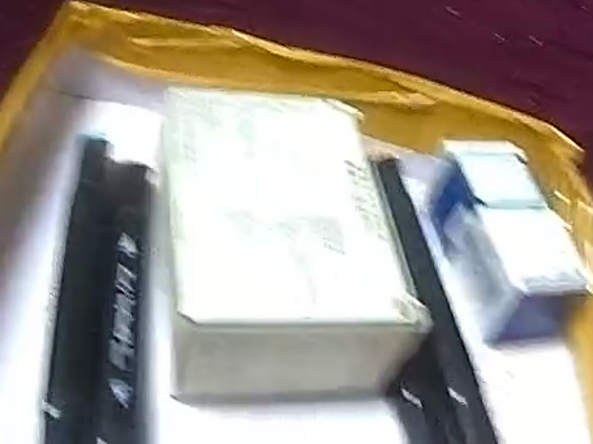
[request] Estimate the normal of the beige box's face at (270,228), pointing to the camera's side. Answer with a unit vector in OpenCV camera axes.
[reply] x=0.24, y=-0.65, z=-0.72
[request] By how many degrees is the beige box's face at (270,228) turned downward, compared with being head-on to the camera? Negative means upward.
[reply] -41
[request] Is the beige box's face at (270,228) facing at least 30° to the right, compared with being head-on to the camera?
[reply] No
